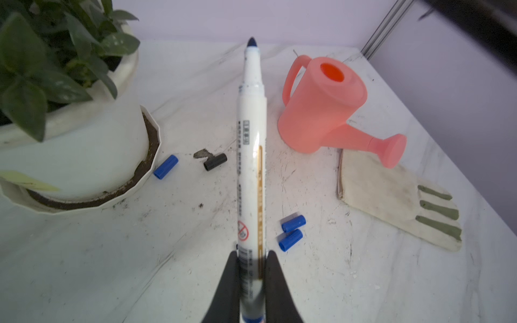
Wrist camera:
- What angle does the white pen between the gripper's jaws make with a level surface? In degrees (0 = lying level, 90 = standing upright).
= 29 degrees
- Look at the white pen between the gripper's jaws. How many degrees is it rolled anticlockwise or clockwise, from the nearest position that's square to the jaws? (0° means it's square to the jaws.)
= 0 degrees
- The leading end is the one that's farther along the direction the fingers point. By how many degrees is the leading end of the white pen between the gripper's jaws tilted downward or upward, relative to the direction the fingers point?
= 64 degrees up
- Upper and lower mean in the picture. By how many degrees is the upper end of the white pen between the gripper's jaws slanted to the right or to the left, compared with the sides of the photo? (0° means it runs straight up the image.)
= 0 degrees
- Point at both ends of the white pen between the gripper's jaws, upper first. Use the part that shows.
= (252,37) and (251,322)
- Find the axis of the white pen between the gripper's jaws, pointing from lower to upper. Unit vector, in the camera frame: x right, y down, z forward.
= [0.00, -1.00, -0.02]
